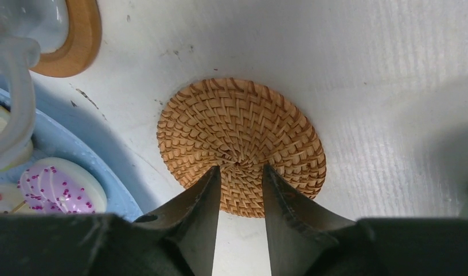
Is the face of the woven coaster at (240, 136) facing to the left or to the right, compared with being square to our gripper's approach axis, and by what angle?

17 degrees to the left

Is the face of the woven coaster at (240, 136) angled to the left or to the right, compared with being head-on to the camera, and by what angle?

18 degrees to the left

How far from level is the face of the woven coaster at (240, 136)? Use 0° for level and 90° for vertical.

8 degrees

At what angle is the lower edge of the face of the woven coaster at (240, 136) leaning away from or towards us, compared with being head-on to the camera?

28 degrees away from us

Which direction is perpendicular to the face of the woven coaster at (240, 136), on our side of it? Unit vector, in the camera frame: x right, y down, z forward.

x=-0.30, y=0.45, z=-0.84

